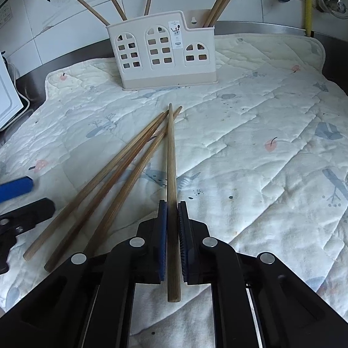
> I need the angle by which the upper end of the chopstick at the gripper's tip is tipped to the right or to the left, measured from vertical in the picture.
1° left
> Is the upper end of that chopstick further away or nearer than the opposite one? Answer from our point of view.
Further away
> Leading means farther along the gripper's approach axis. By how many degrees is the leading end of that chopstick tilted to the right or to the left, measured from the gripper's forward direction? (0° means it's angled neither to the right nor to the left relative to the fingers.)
0°
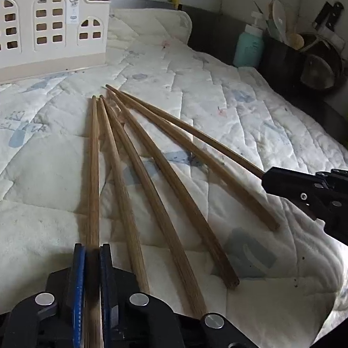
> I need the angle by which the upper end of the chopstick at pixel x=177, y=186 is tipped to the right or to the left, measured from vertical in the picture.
33° left
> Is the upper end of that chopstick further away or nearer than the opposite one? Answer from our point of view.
Further away
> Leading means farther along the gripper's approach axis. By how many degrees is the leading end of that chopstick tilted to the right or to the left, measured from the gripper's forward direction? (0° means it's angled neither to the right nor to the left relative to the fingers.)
18° left
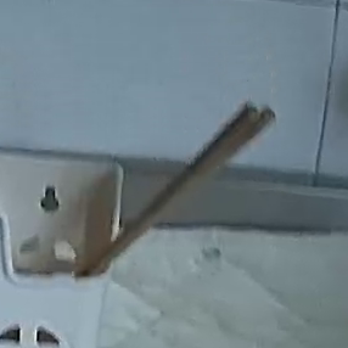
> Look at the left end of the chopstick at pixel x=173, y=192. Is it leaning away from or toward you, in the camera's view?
Away
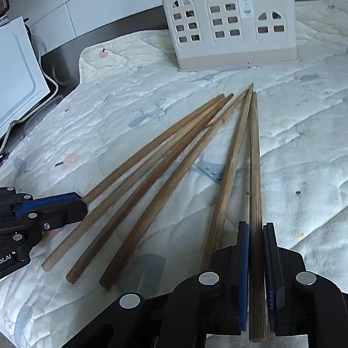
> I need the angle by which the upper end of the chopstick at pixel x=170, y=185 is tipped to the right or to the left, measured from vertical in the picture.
36° right
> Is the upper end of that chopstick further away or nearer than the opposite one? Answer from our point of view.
Further away
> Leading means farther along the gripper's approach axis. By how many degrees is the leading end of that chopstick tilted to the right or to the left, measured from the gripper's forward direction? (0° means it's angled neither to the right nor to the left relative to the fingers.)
24° right
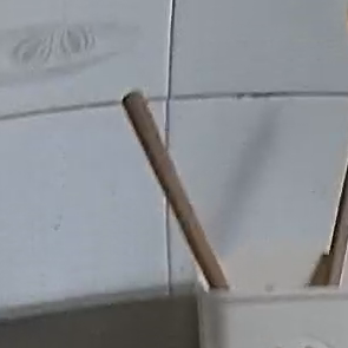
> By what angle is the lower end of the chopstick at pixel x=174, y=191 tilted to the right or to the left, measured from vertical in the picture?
25° right
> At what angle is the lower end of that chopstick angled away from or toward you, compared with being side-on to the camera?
22° away
